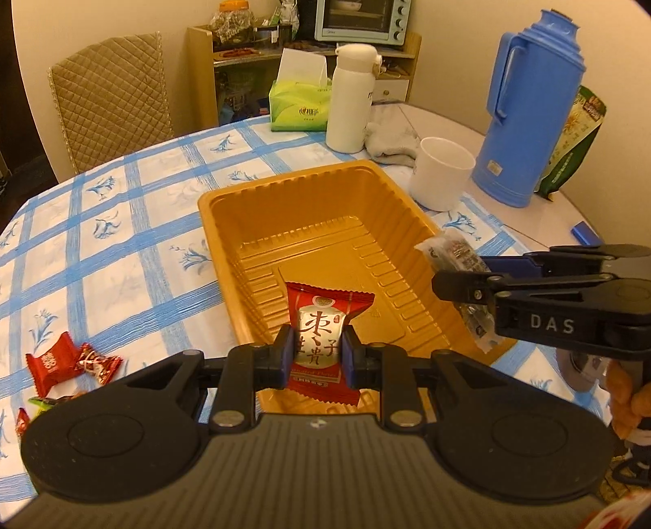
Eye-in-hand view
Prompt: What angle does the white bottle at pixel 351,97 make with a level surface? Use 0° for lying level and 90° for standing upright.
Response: 89 degrees

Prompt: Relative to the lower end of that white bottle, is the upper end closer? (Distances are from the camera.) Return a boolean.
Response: true

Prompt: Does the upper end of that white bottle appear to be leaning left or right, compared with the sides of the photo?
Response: right

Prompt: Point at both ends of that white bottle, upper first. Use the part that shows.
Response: 359,43 and 342,152

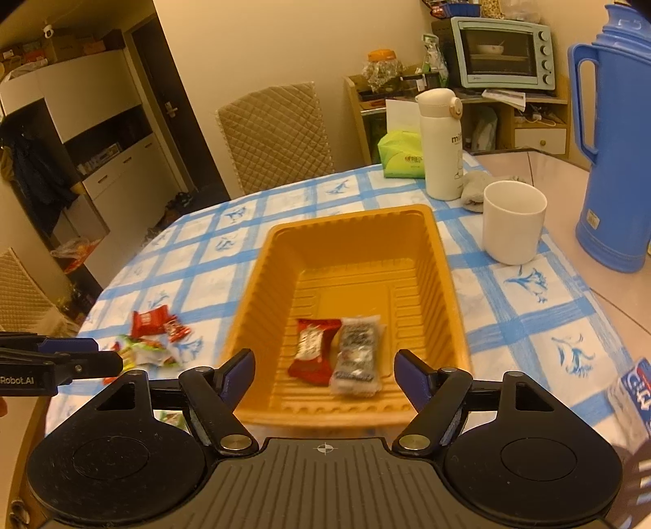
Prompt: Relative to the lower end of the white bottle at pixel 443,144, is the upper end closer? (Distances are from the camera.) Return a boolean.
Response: true

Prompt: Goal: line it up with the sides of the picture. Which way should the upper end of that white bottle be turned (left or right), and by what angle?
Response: turn it right by 3 degrees

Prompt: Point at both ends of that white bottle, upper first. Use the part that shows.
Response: 438,88 and 444,200

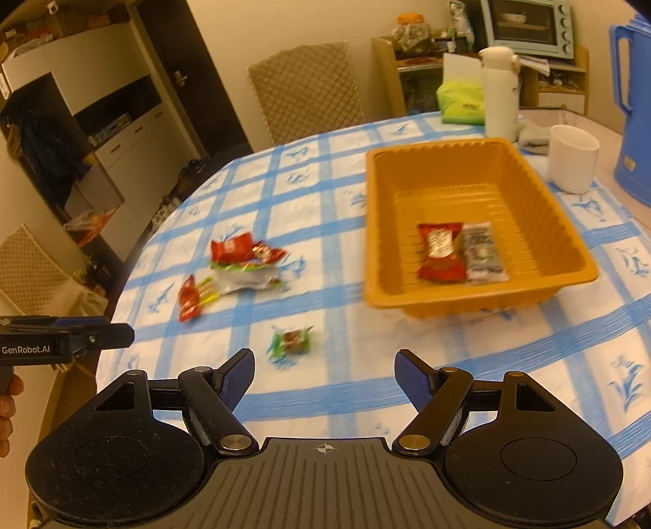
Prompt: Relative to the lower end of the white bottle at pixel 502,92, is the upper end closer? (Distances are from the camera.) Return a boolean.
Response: true

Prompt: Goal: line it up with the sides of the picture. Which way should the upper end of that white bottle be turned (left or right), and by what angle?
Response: turn it left by 1 degree

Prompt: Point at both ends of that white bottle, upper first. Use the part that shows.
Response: 502,46 and 499,139

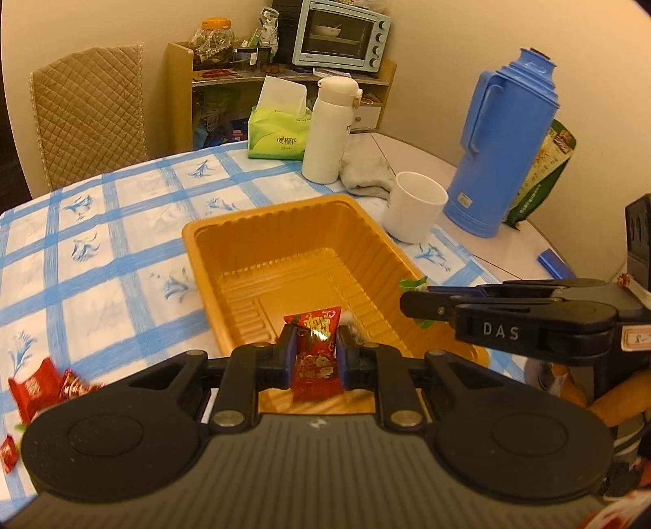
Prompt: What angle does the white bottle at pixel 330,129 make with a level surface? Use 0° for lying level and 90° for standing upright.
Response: 88 degrees

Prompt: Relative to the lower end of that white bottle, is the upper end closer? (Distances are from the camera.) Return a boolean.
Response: true

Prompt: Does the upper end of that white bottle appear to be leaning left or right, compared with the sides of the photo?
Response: right

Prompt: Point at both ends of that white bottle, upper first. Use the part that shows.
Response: 344,76 and 317,183

